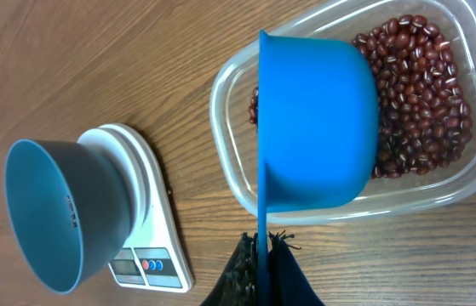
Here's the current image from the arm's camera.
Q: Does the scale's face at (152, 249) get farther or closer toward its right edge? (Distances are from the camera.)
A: closer
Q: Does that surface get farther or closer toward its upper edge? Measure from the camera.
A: closer
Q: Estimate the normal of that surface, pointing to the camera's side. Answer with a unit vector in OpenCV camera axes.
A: x=-0.56, y=0.23, z=-0.80
